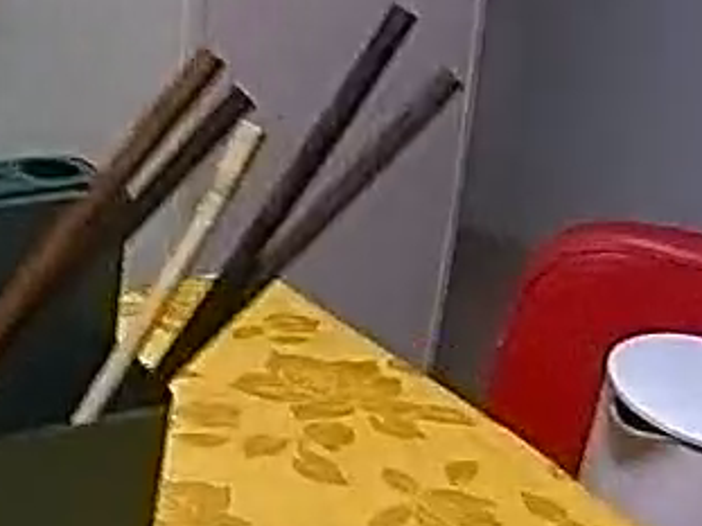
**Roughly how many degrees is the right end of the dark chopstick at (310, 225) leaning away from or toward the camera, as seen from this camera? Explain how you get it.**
Ends: right (459, 75); left (156, 373)
Axis, left to right (right, down, forward): [0.73, -0.68, -0.07]
Result: Toward by 4°

